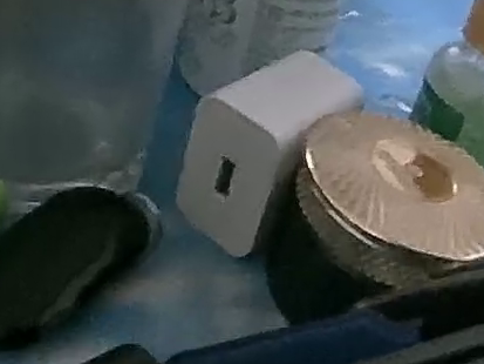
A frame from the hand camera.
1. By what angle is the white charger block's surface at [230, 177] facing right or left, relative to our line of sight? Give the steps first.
Normal (right, down, forward): [-0.53, 0.39, -0.75]
Result: left by 36°
